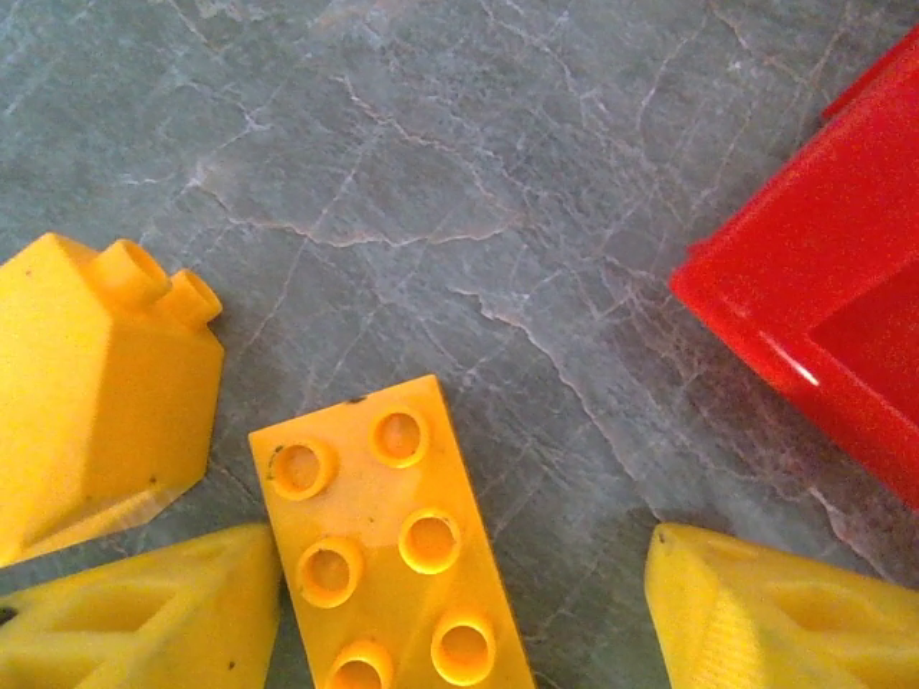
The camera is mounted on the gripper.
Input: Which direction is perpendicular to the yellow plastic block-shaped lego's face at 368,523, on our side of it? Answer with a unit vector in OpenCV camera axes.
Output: (-0.02, -0.12, -0.99)
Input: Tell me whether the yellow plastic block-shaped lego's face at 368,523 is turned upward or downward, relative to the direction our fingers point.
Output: Upward.
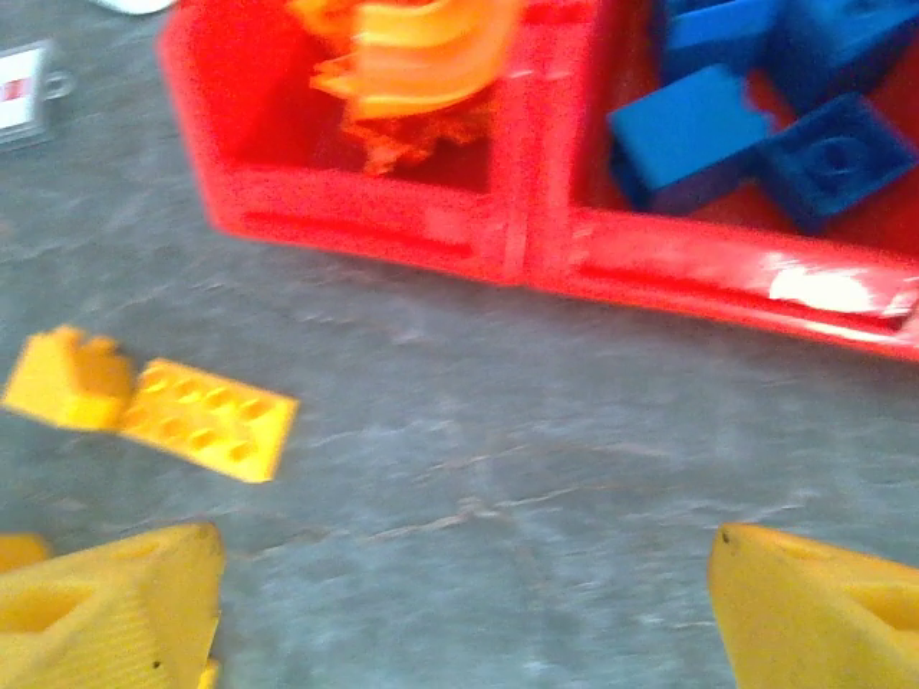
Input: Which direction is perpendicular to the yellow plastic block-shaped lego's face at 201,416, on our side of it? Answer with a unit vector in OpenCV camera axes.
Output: (-0.22, -0.20, -0.95)
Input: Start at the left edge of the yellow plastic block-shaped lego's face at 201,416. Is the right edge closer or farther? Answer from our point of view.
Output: Closer.
